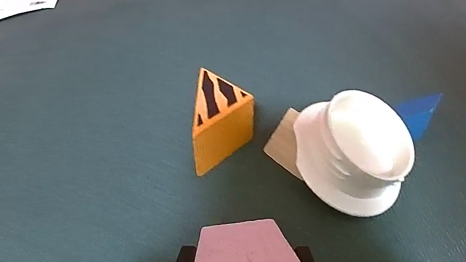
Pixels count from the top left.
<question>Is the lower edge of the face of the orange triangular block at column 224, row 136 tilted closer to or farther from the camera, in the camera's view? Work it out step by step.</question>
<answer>Normal (right, down, forward): x=0.70, y=0.48, z=-0.52
Result: farther</answer>
